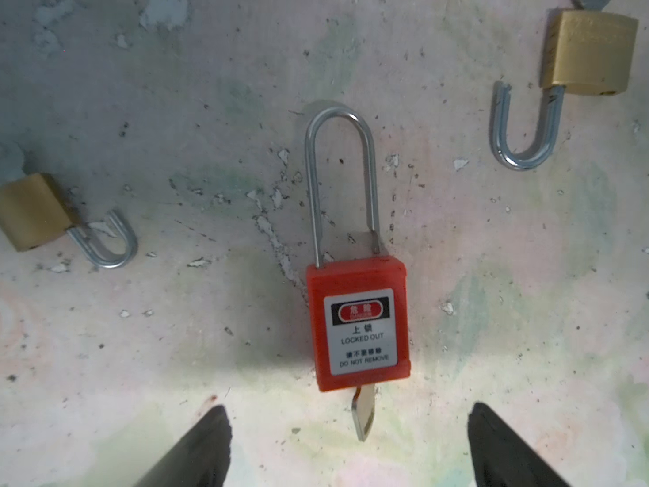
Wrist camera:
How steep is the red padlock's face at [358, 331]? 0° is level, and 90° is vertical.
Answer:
2 degrees
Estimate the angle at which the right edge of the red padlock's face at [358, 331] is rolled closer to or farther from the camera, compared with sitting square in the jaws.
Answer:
7 degrees farther
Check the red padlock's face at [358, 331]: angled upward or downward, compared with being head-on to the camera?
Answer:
Down
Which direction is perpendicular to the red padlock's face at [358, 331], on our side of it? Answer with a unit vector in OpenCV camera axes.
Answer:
(0.05, 0.11, -0.99)
